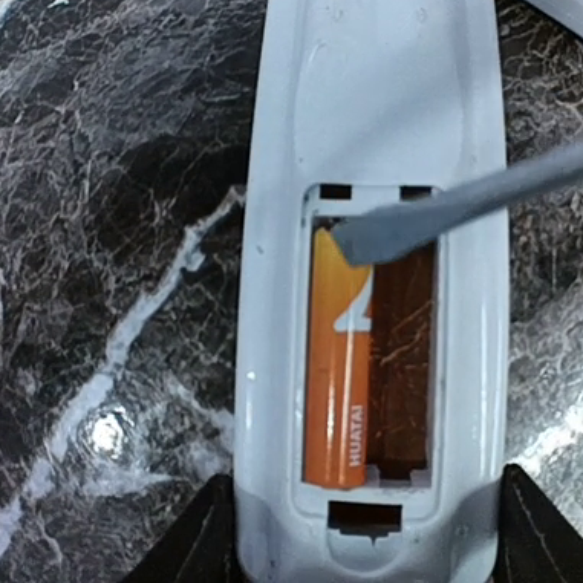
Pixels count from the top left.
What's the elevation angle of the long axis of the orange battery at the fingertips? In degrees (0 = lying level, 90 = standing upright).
2 degrees.
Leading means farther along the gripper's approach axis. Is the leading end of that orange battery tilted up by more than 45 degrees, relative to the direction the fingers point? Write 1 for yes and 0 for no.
1
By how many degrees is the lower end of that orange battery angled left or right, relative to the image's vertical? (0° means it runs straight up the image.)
2 degrees left.
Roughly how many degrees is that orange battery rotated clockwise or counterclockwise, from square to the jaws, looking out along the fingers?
3 degrees clockwise.
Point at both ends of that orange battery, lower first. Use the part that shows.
column 333, row 487 and column 341, row 229
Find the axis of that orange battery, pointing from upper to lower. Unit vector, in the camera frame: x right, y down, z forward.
(-0.04, 1.00, -0.06)
